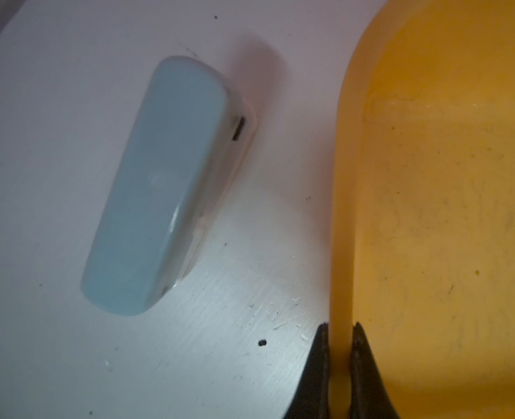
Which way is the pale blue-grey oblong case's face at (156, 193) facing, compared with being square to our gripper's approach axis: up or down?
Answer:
Up.
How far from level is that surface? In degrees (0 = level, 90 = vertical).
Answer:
9 deg.
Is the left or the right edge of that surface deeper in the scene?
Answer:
Left.
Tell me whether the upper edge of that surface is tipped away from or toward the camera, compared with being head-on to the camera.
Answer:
Toward.
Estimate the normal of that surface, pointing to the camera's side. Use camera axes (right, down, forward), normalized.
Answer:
x=-0.17, y=0.25, z=-0.95
